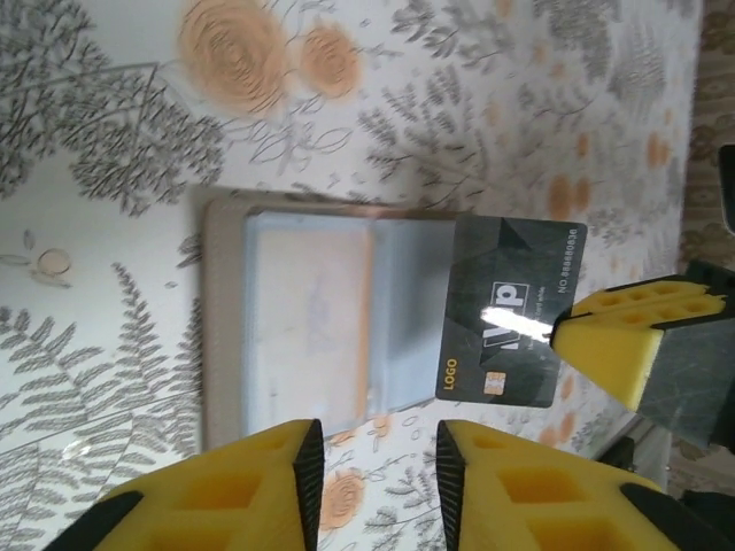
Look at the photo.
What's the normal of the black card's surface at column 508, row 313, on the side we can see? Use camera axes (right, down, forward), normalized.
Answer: x=-0.04, y=0.25, z=-0.97
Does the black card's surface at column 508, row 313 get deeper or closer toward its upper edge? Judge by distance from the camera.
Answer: closer
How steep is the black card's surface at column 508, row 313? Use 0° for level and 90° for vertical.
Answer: 45°
